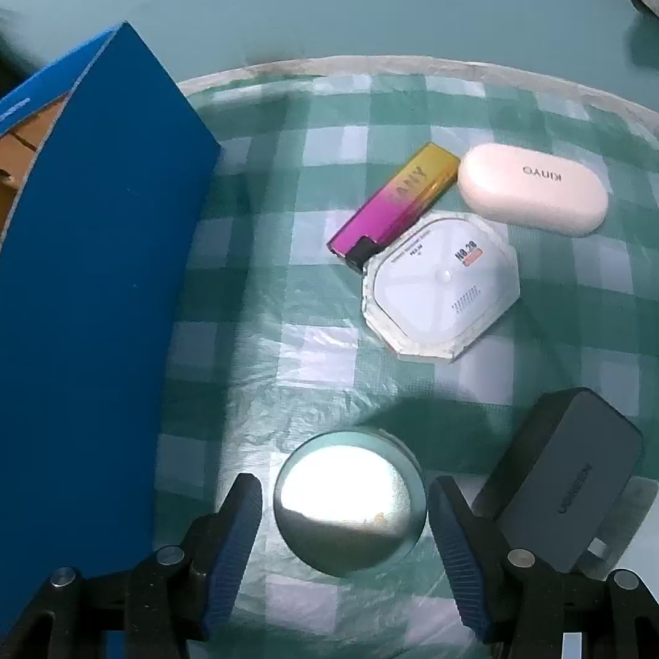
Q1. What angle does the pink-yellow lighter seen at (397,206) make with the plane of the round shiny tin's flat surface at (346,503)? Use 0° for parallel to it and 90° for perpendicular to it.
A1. 3°

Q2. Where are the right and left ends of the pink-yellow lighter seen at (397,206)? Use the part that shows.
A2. (453,152) and (341,261)

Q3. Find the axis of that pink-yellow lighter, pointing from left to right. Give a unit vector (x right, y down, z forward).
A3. [0.67, -0.74, 0.06]

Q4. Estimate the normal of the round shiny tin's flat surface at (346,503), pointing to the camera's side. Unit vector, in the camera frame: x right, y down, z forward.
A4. [-0.18, -0.16, -0.97]

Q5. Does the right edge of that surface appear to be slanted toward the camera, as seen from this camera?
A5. yes

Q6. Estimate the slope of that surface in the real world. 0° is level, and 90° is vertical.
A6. 4°

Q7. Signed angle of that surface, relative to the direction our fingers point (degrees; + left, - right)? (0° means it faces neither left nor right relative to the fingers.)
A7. 9

